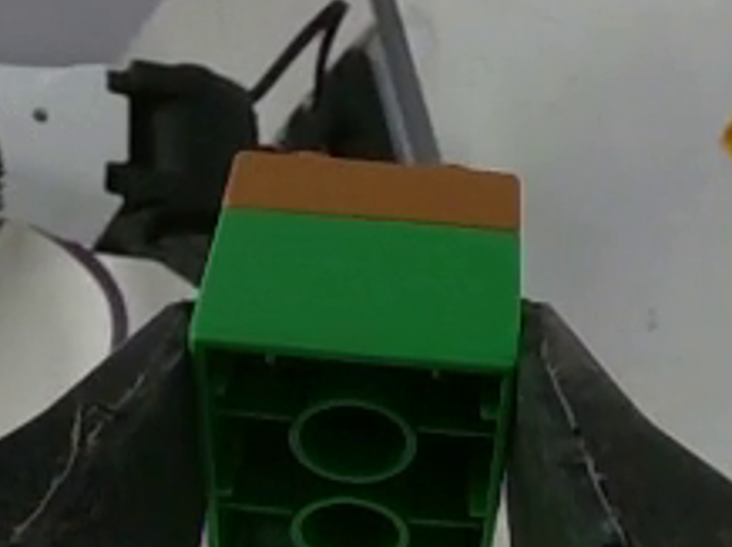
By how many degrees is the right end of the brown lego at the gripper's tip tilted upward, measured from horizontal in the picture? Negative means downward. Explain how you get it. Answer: Ends: right (521, 202); left (228, 178)
Result: -5
